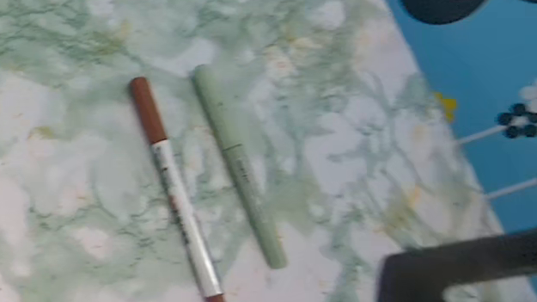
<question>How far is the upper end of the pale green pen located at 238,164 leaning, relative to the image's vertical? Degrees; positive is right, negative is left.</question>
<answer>-21</answer>
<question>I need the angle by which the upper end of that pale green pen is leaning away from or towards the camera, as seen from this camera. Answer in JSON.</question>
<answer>{"direction": "away", "degrees": 2}</answer>
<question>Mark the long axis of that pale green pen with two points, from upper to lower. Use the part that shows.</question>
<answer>200,65 and 279,268</answer>
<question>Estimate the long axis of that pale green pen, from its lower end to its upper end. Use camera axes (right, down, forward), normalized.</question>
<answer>x=-0.35, y=-0.94, z=0.04</answer>
